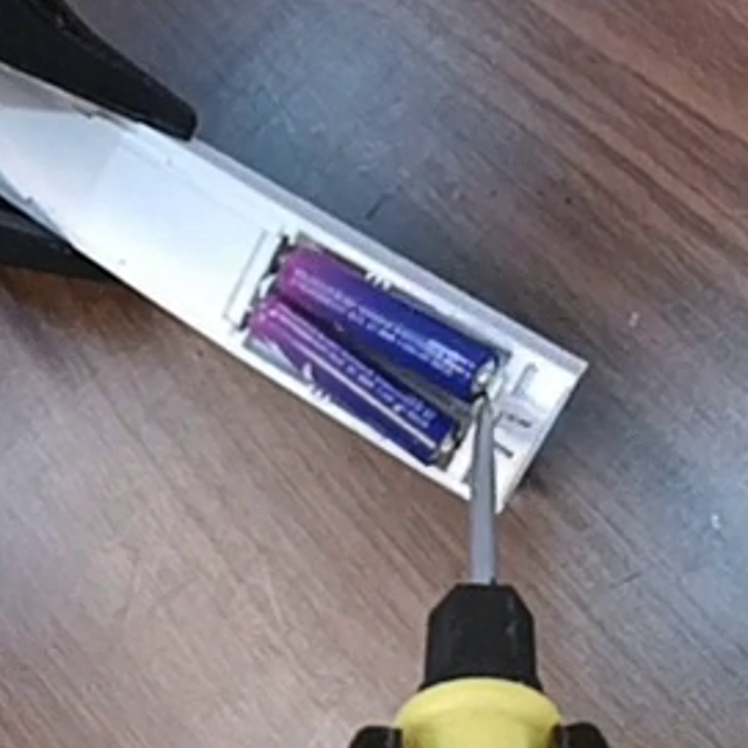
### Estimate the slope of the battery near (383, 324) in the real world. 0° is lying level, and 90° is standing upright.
4 degrees

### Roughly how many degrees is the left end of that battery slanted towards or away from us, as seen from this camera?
away from us by 15 degrees

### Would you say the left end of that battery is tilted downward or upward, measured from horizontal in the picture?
upward

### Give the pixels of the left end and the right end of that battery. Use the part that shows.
(278, 263) and (488, 384)

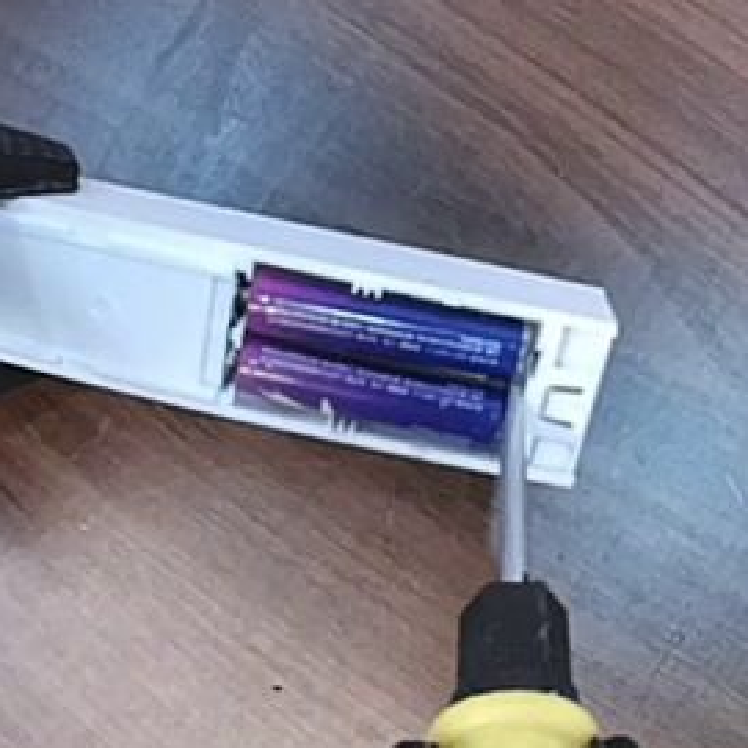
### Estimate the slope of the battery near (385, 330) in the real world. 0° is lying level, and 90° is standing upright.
11 degrees

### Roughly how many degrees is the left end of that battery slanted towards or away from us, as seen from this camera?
0 degrees

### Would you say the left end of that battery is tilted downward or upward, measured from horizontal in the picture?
upward

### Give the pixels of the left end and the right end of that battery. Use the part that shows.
(246, 300) and (524, 359)

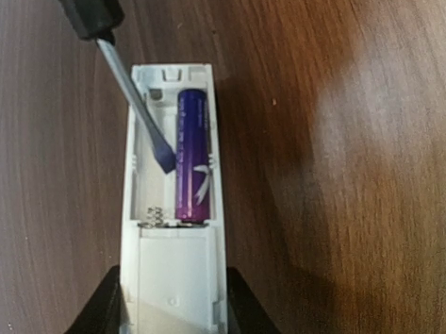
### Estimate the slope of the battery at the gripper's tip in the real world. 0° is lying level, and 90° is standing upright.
18 degrees

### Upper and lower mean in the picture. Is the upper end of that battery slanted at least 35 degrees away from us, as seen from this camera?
no

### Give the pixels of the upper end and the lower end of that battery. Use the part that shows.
(194, 89) and (192, 223)

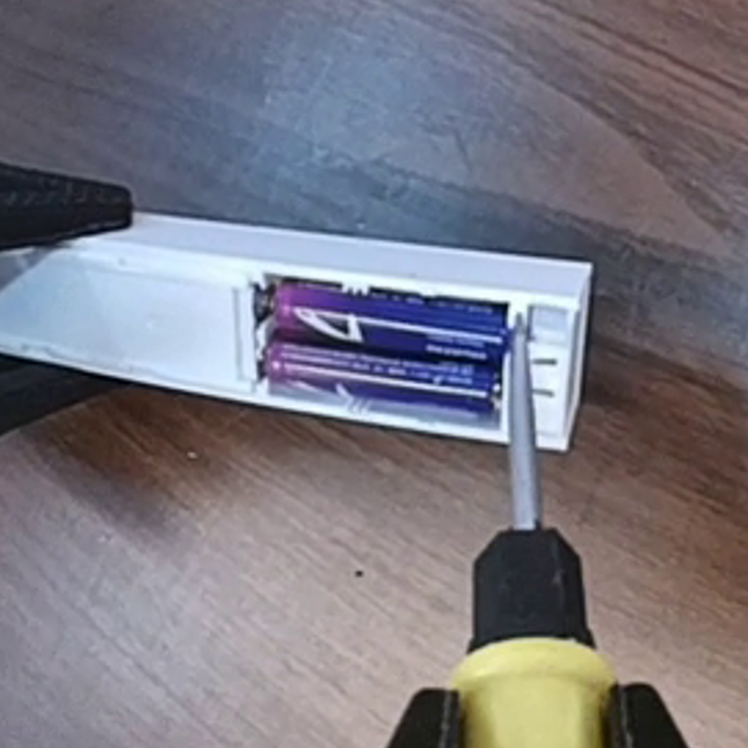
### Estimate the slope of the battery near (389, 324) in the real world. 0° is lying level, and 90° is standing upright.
10 degrees

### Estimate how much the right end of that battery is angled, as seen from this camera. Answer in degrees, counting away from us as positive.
-15

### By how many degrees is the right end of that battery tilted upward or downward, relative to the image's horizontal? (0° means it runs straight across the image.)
downward by 6 degrees

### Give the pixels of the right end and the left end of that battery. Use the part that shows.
(508, 335) and (270, 311)

